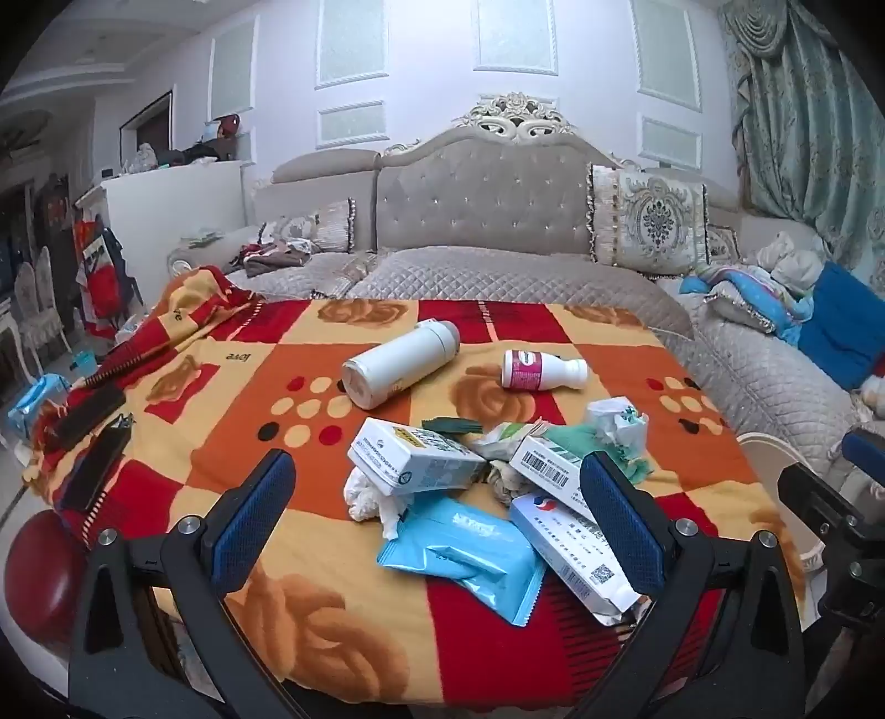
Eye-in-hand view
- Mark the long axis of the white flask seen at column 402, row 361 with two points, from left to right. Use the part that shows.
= column 347, row 394 and column 456, row 328
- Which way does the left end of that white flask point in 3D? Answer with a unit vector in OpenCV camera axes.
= [-0.62, 0.42, -0.66]
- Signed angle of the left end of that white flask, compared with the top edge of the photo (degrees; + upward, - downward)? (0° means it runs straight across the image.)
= -31
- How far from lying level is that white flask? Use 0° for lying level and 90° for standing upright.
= 1°.
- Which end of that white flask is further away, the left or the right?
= The right end.
